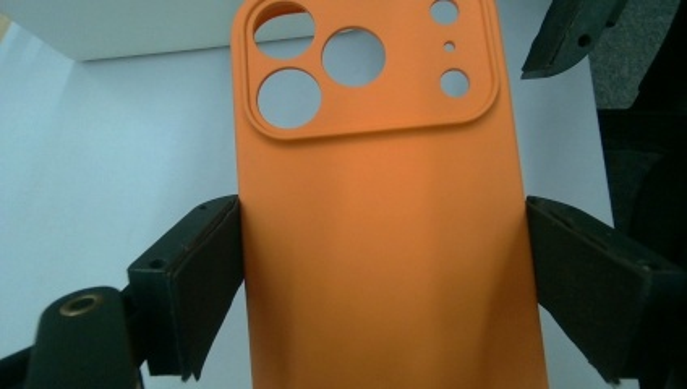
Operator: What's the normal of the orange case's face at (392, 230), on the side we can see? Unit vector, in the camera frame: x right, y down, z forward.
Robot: x=-0.02, y=-0.09, z=-1.00
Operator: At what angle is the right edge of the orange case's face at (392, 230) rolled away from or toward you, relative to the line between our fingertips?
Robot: 1 degree toward
